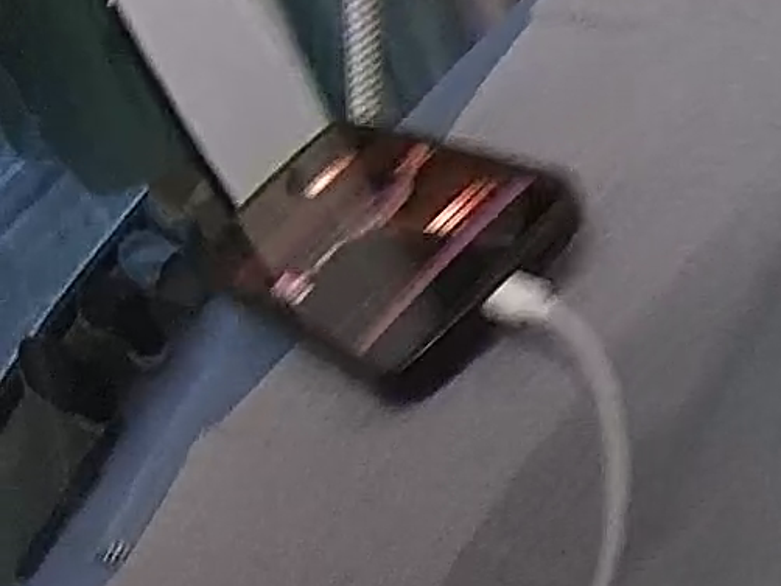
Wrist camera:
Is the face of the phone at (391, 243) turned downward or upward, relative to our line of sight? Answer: up
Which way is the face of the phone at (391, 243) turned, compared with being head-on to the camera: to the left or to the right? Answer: left
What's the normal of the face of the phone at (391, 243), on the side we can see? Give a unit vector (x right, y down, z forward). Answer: [-0.50, -0.71, -0.50]
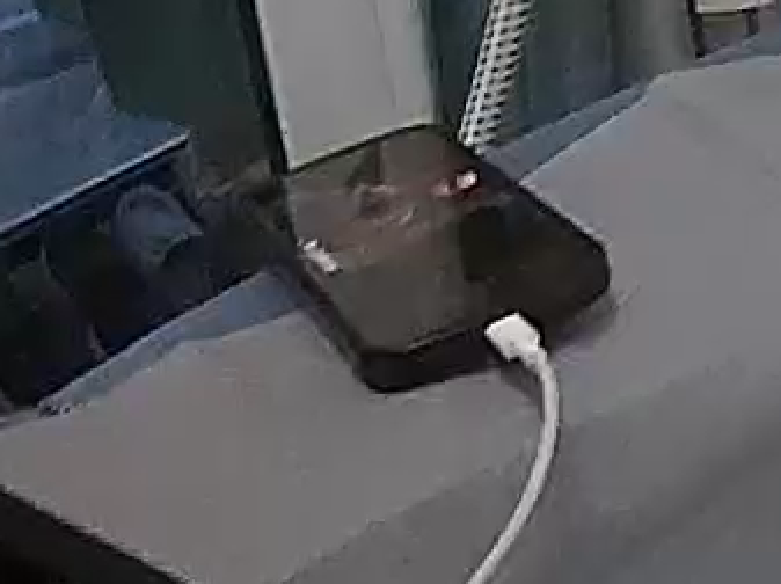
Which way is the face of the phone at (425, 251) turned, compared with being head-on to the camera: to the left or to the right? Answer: left
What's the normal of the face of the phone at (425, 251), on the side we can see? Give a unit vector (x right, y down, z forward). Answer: [-0.23, -0.88, -0.42]
